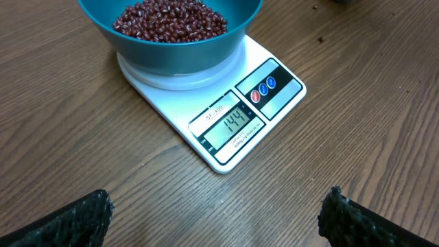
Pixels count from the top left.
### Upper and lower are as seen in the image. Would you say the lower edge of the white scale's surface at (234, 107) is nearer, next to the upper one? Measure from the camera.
Yes.

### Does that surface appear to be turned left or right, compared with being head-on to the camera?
Right.

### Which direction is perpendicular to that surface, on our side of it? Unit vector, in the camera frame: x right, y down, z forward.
[0.15, -0.37, -0.92]

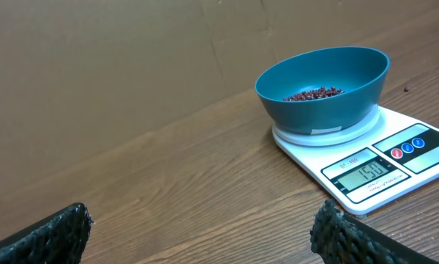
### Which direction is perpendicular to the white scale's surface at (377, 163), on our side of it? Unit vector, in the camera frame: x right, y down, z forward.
[-0.29, -0.75, -0.59]

